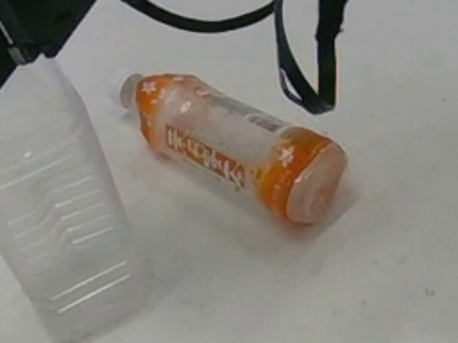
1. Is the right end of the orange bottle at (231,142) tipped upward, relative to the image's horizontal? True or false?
False
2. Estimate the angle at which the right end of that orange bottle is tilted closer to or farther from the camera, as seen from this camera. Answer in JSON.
{"direction": "closer", "degrees": 35}
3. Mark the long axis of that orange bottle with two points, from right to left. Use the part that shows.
(336,198) and (122,84)
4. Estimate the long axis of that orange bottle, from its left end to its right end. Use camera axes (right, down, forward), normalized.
x=0.74, y=0.40, z=-0.54
